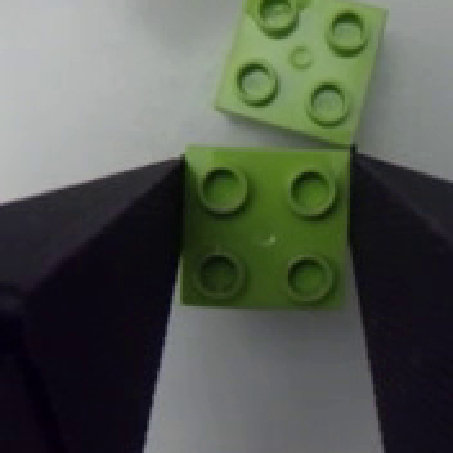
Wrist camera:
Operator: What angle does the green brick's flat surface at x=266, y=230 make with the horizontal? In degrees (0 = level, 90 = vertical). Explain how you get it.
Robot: Normal (right, down, forward): x=-0.07, y=0.15, z=-0.99
Up: x=-0.14, y=0.08, z=-0.99
Result: 6°
